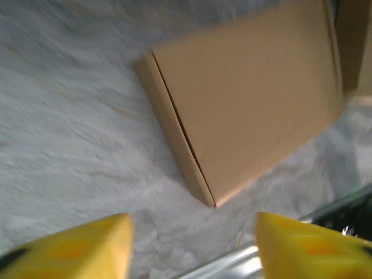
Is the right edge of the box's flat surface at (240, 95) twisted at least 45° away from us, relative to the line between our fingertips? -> No.
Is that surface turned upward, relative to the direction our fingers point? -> Yes.
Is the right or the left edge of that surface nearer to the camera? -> Left.
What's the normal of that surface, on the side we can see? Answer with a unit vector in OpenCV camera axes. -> x=0.43, y=0.14, z=-0.89
